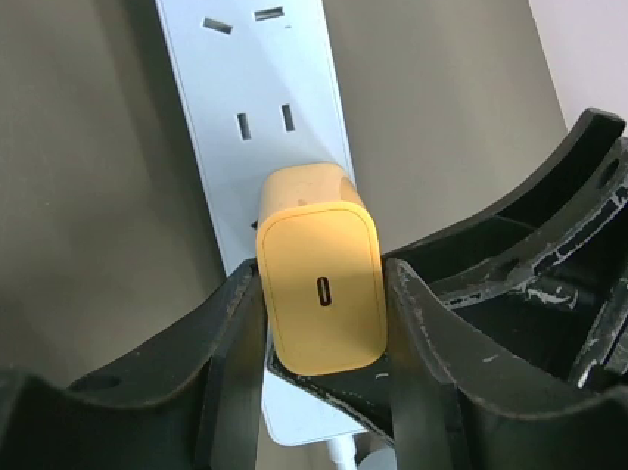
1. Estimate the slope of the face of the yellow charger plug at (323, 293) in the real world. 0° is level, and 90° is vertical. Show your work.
Normal (right, down, forward): (0.05, 0.34, -0.94)
Up: (0.71, 0.07, -0.70)
Result: 44 deg
